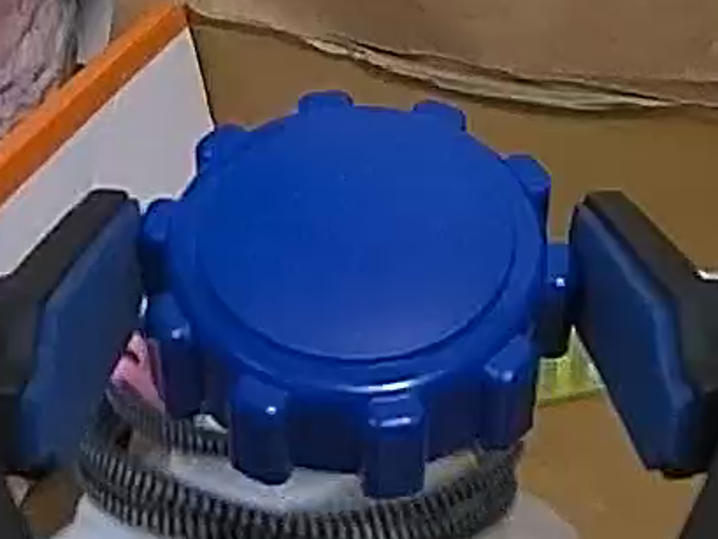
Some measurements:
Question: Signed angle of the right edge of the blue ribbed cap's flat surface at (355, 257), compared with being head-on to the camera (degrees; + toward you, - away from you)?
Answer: 4

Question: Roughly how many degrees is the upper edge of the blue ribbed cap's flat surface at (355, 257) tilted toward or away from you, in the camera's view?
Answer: Away by 42°

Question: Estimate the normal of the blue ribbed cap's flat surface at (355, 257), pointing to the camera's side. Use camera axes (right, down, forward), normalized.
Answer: x=-0.05, y=-0.66, z=-0.75

